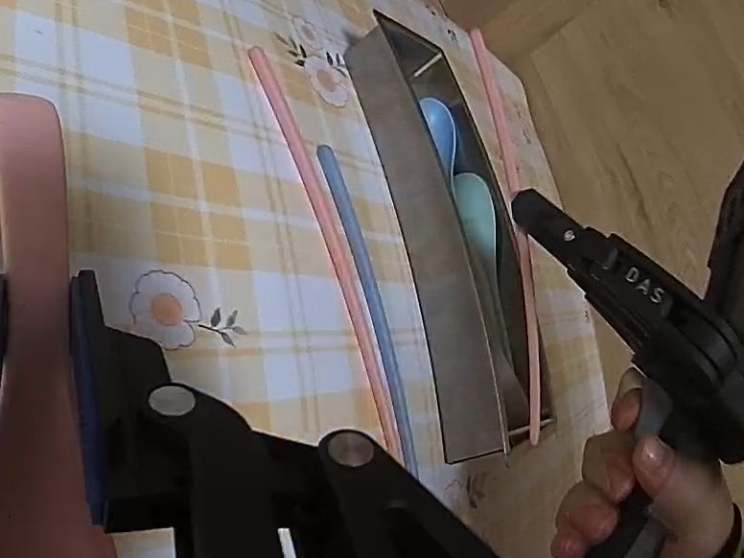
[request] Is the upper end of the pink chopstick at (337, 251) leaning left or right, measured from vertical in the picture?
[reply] left
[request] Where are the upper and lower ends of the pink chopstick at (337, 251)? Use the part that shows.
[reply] (254, 47) and (396, 460)
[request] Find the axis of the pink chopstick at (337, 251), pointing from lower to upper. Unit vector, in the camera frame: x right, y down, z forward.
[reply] x=-0.35, y=-0.94, z=-0.01
